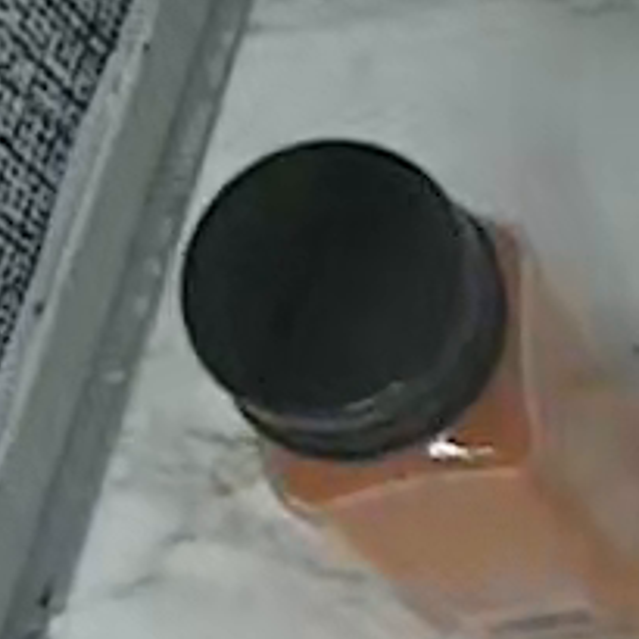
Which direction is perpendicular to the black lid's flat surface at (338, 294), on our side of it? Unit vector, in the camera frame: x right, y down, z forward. [-0.36, -0.34, -0.87]
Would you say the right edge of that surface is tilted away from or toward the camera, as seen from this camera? Toward the camera.
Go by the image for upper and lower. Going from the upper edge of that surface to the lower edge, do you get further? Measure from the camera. No.
